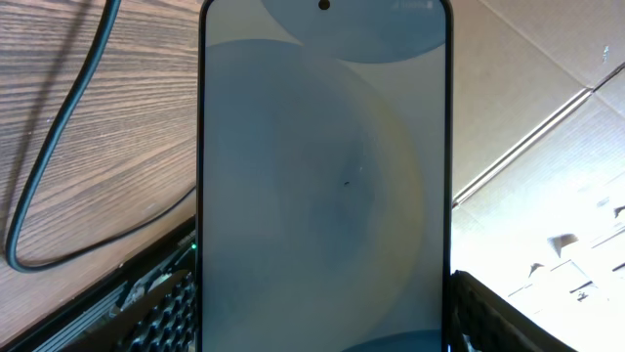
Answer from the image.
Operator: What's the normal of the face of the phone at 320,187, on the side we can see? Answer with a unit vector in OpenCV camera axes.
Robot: (-0.04, 0.07, -1.00)
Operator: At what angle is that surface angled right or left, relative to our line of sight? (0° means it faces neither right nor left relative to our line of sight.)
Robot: Left by 1 degree.
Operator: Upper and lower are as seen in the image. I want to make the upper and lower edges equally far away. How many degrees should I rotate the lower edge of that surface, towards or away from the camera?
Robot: Turn it towards the camera by 6 degrees.
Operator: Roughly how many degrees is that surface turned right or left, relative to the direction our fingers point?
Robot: Left by 2 degrees.
